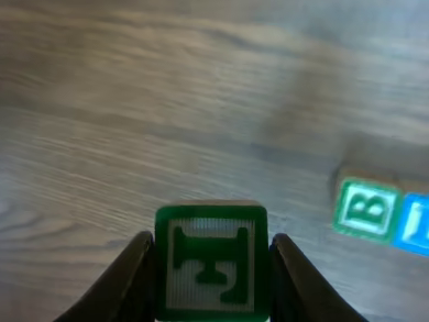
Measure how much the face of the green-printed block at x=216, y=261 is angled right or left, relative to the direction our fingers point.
2° left.
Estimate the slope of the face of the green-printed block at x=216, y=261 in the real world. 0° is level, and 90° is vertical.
24°.
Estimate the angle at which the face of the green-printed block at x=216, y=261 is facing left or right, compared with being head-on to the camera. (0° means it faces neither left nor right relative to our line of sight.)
1° left.
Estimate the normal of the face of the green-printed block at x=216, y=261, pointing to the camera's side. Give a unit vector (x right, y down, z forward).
(-0.03, -0.08, -1.00)
